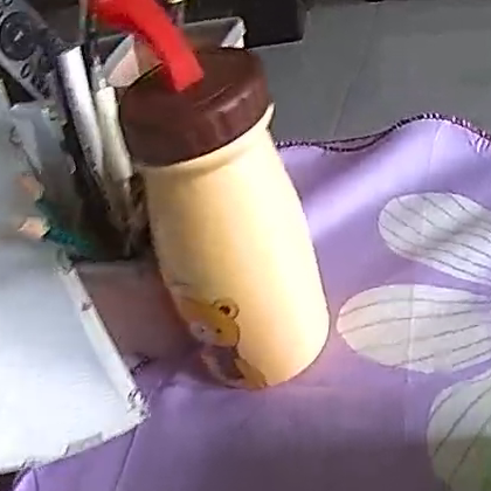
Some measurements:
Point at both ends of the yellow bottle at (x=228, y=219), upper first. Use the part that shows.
(x=188, y=54) and (x=283, y=381)
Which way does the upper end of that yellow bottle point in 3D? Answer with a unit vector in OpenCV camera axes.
[-0.27, -0.80, -0.54]
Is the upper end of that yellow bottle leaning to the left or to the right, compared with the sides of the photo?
To the left.
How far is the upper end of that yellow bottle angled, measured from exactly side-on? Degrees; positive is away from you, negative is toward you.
-32
